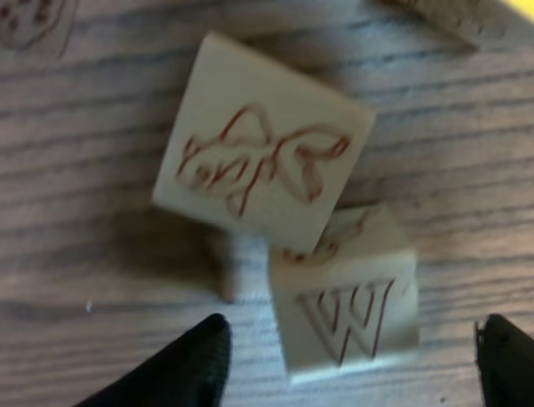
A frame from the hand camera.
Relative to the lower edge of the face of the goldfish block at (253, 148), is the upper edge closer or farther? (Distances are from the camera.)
closer
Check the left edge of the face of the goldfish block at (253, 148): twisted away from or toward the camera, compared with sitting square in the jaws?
toward the camera
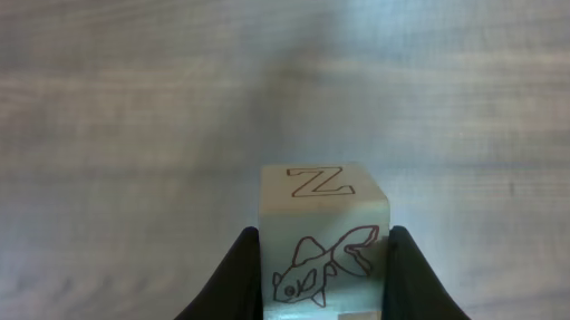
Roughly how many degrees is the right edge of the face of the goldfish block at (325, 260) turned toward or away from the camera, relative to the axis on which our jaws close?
away from the camera by 5°
